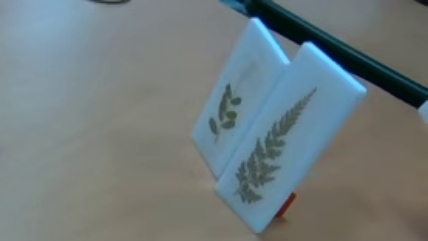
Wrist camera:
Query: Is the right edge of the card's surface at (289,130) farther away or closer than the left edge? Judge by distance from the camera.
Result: Closer
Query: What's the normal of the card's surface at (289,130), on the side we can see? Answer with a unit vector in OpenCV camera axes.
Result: (-0.74, -0.06, -0.67)
